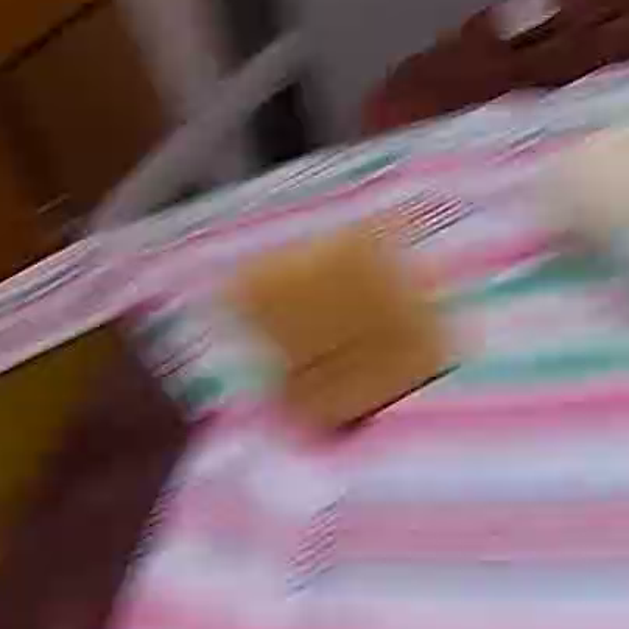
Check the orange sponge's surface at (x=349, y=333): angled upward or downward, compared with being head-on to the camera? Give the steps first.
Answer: Normal (right, down, forward): x=-0.28, y=0.40, z=-0.87
Result: Down.
